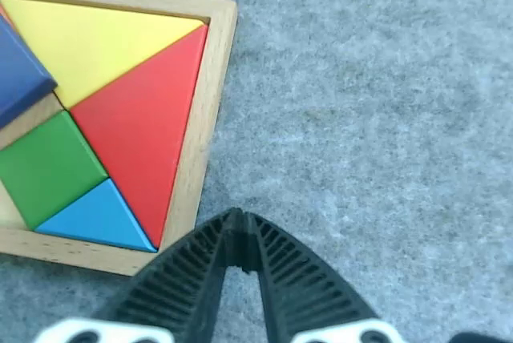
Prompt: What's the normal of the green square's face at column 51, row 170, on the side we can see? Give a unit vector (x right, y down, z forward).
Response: (-0.05, -0.19, -0.98)

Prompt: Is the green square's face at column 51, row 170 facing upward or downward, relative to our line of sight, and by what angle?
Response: Up by 13 degrees

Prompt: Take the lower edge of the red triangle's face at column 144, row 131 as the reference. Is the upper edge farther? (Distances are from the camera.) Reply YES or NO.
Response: YES

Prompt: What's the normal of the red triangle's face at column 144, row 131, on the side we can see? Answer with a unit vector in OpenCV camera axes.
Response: (-0.03, -0.18, -0.98)

